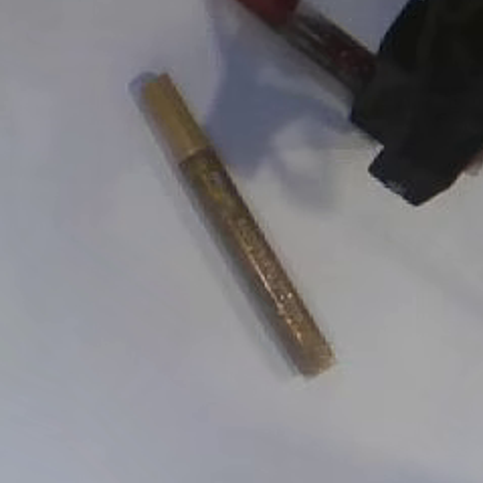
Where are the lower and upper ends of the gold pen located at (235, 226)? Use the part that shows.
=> (322, 371) and (149, 80)
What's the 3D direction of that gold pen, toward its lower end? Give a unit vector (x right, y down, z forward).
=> [0.51, 0.86, 0.07]
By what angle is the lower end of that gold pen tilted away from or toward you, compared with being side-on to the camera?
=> away from me by 3°
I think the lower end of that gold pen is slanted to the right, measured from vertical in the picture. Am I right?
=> yep
